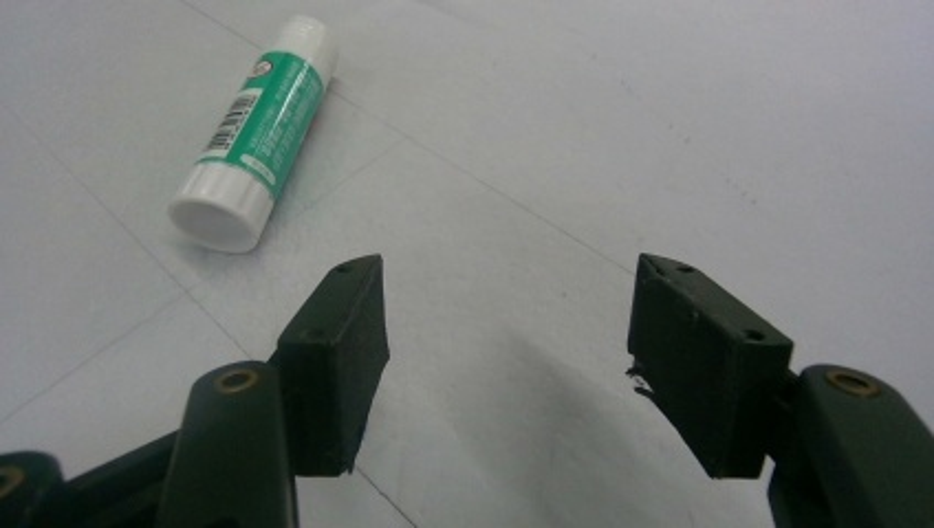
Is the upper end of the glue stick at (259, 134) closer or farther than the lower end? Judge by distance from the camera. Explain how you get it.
Ends: upper (320, 23); lower (200, 244)
Axis, lower to upper (right, down, forward): x=0.12, y=-0.82, z=0.56
Result: farther

